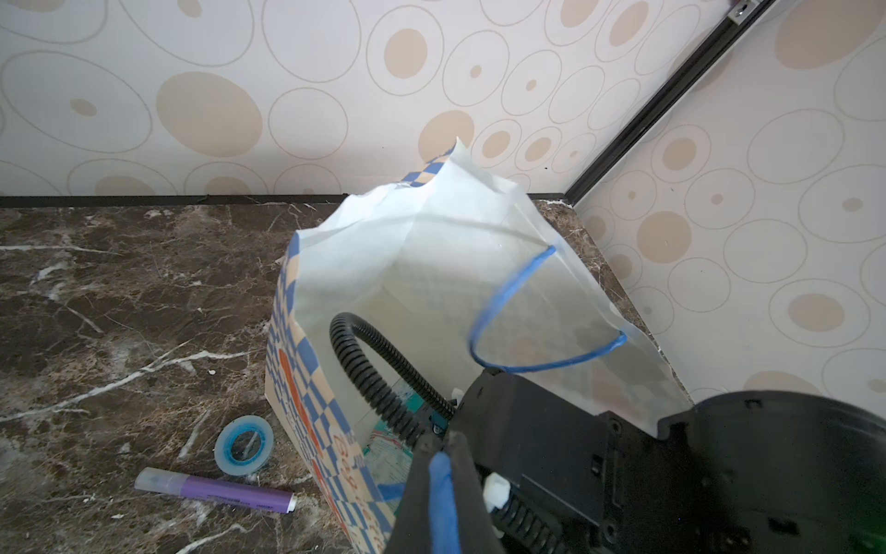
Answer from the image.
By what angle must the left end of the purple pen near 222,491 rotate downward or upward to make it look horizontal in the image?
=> turn it downward by 10 degrees
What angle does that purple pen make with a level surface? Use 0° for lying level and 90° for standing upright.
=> 3 degrees
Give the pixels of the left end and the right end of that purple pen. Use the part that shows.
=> 137,477 and 295,504
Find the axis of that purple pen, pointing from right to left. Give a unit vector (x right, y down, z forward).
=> (-0.93, -0.29, -0.20)
